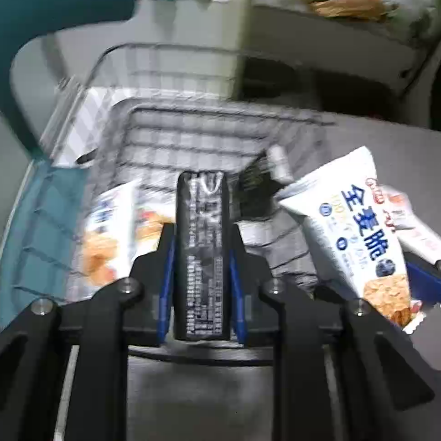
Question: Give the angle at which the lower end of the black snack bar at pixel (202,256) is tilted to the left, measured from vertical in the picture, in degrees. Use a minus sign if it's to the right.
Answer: 0

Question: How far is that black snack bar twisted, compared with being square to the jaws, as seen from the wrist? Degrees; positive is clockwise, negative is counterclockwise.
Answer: -1

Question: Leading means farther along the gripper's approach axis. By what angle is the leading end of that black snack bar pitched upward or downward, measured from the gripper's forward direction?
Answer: Upward by 60°.

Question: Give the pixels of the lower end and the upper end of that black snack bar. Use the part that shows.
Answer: (202,341) and (201,170)

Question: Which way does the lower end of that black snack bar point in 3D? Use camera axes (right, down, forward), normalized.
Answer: (0.02, 1.00, -0.03)

